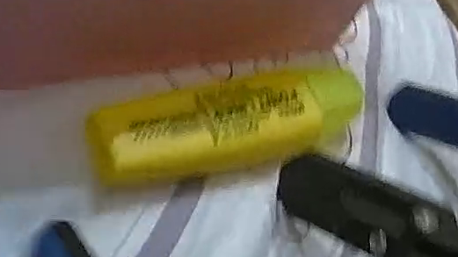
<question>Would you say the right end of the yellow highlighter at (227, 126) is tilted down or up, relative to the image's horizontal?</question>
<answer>up</answer>
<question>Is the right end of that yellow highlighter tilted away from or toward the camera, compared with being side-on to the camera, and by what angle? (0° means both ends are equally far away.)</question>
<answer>42 degrees away</answer>
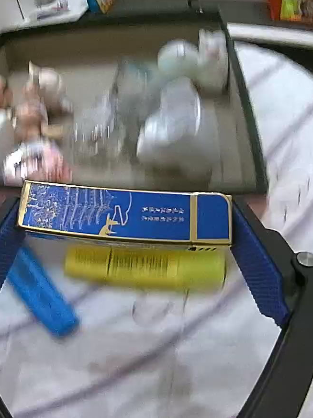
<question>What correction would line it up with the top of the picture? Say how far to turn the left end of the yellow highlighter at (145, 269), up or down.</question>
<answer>turn it 6 degrees down</answer>
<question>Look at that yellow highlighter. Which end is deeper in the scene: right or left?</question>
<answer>left</answer>
